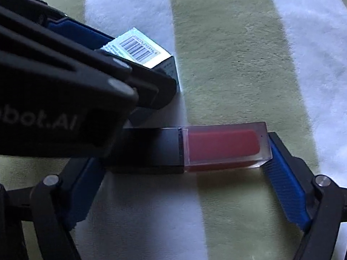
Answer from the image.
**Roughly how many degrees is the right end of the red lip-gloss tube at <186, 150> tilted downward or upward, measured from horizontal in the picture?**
Up by 3°.

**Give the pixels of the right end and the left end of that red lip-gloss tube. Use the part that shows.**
<270, 142> and <102, 151>

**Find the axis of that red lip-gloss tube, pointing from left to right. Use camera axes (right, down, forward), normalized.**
x=1.00, y=-0.04, z=-0.02

